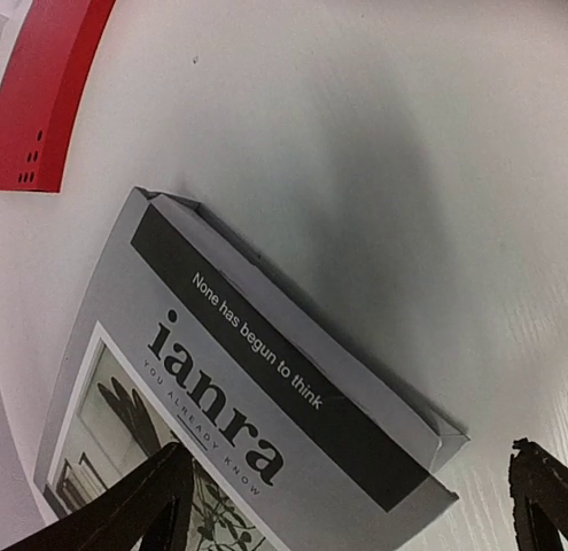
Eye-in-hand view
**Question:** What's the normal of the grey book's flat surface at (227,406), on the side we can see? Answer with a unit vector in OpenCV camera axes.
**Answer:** x=-0.47, y=-0.02, z=-0.88

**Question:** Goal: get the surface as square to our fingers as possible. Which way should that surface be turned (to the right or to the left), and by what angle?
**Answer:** turn it 19 degrees to the right

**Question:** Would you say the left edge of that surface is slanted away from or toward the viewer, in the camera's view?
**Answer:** away from the viewer

